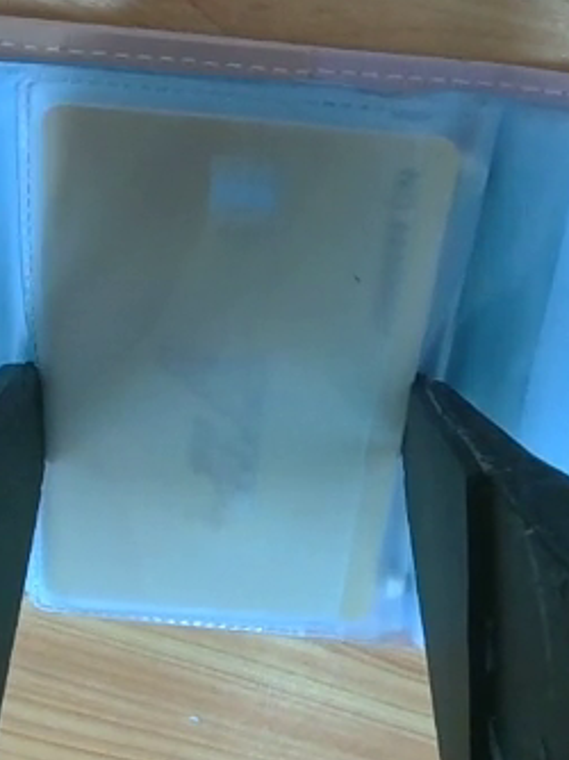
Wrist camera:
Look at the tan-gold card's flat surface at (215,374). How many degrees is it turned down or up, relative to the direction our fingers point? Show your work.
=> Normal (right, down, forward): [0.00, 0.55, -0.84]
Fingers: [-0.01, -0.83, 0.55]
Result: 23 degrees up.
